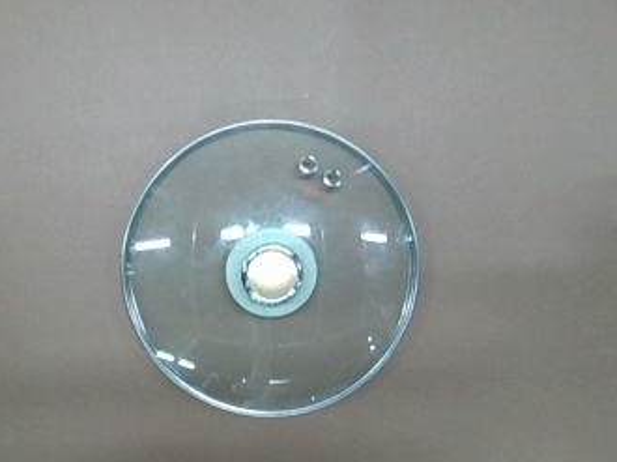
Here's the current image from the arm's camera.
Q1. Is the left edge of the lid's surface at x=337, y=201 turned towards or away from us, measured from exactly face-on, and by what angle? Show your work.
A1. Normal (right, down, forward): x=0.11, y=0.02, z=-0.99
Result: towards by 8 degrees

